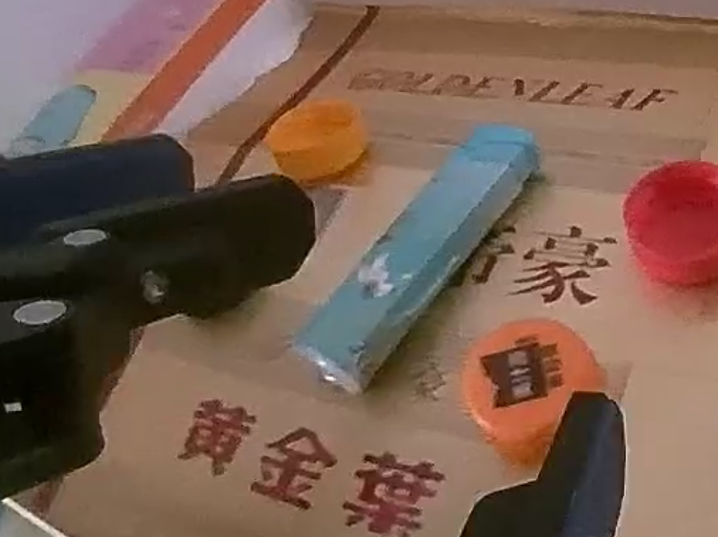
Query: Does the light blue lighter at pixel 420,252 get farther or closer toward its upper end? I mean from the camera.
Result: Farther
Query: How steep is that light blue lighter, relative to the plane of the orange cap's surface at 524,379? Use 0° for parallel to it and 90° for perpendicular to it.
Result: 4°
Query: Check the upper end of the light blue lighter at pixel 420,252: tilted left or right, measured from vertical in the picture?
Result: Right
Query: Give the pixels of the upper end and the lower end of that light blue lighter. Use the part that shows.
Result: 525,129 and 319,377
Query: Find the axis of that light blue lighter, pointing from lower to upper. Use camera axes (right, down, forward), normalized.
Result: [0.63, -0.72, 0.27]
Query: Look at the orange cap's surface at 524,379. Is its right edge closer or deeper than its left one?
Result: Closer
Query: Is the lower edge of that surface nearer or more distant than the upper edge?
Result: Nearer
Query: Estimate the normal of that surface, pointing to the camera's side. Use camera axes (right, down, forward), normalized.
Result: [-0.42, -0.55, -0.72]
